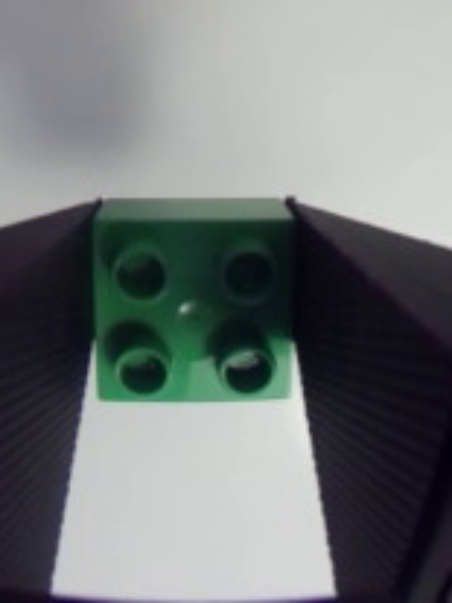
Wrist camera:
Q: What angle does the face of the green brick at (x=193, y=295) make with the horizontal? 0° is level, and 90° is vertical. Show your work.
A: Normal (right, down, forward): [0.03, 0.35, -0.94]
Up: [0.08, 0.31, -0.95]
Result: 4 deg
